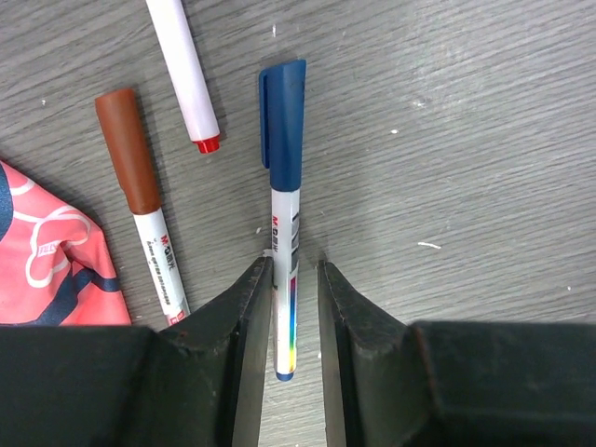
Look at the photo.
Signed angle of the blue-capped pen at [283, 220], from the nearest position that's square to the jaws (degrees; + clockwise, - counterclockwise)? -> 0
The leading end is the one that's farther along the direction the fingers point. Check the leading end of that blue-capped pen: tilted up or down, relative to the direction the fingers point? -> up
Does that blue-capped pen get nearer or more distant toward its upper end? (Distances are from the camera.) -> nearer
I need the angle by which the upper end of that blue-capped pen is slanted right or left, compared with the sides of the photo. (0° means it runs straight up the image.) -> left by 1°
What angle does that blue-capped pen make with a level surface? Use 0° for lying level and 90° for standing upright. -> 1°
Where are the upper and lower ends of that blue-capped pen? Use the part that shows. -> [281, 59] and [286, 380]
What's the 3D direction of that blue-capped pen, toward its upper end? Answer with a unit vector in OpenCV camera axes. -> x=0.01, y=-0.87, z=-0.49
